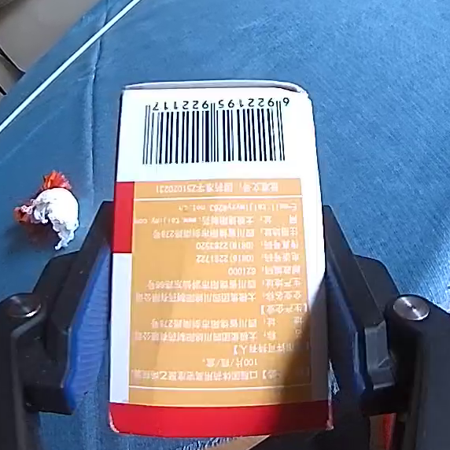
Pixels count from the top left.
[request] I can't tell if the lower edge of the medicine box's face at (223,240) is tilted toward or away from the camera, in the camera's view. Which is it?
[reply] Toward.
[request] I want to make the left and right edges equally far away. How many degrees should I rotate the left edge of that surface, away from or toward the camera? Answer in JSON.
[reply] {"turn": "toward", "degrees": 3}
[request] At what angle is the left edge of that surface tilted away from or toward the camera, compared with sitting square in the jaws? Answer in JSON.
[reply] {"direction": "away", "degrees": 4}
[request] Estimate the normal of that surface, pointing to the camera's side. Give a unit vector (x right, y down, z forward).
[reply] x=-0.04, y=-0.23, z=-0.97
